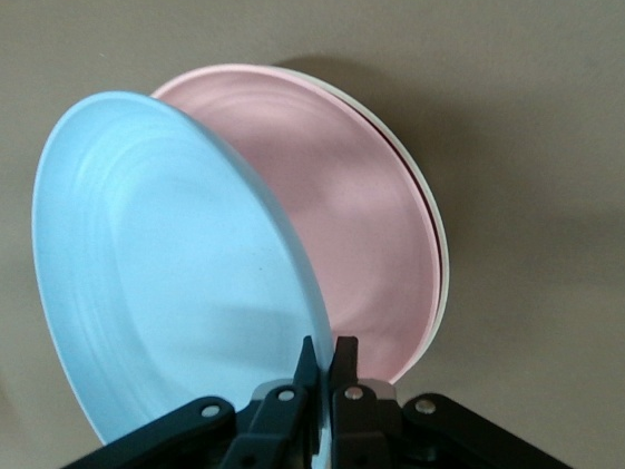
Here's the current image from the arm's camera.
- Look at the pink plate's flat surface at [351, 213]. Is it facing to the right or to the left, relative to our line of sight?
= Left.
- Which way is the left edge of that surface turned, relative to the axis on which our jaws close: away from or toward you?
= Away.
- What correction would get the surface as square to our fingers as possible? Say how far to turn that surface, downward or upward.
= Turn it up by 11 degrees.
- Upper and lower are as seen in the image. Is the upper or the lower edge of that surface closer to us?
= Upper.
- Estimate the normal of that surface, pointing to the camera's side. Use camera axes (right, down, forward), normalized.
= (-0.48, 0.35, -0.81)
